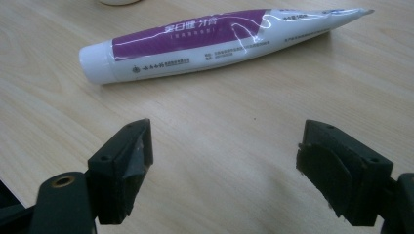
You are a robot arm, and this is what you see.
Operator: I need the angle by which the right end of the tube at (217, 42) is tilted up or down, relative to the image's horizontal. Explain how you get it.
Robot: Ends: right (373, 10); left (83, 70)
Result: 12° up.
